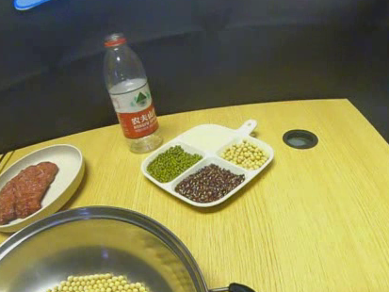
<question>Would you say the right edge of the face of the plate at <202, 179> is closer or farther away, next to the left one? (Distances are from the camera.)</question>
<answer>Closer.</answer>
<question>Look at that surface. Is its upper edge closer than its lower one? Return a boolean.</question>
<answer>False</answer>
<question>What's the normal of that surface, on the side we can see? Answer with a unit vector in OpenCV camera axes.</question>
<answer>[-0.22, -0.79, -0.57]</answer>
